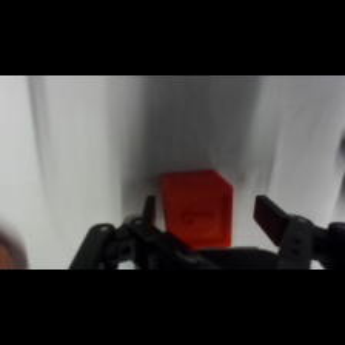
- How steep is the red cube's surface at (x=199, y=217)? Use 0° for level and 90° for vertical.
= 2°.
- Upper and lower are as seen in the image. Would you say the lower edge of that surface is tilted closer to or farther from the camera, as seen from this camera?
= Farther from the camera.
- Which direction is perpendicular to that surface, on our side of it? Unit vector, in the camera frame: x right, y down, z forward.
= x=0.04, y=0.26, z=-0.96
